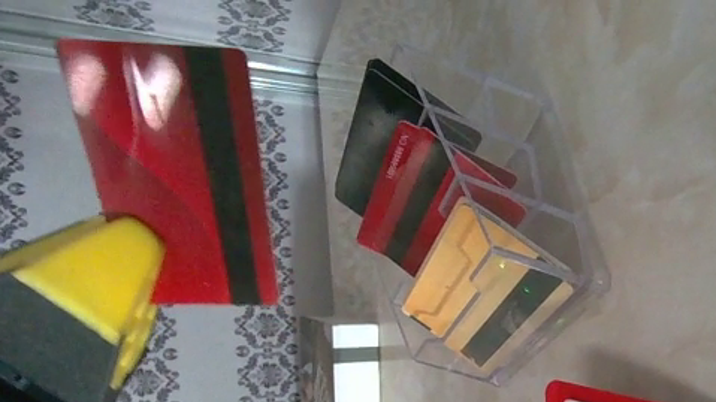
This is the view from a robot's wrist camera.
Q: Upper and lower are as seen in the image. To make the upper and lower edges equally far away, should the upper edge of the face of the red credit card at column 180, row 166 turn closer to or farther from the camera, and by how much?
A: Turn it farther from the camera by 15 degrees.
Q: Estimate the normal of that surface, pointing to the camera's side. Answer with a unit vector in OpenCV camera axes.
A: x=-0.05, y=0.28, z=-0.96
